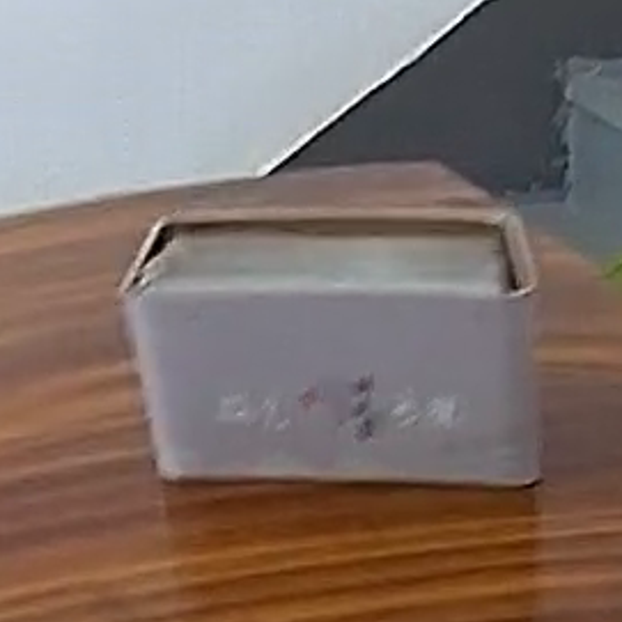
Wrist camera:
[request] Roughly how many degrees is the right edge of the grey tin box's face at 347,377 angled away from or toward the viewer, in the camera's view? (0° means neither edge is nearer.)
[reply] Toward by 3 degrees
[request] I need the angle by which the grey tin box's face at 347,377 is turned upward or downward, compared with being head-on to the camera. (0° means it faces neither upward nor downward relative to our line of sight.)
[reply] Down by 22 degrees
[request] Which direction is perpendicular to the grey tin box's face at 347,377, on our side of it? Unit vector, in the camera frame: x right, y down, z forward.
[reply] (-0.07, 0.34, -0.94)
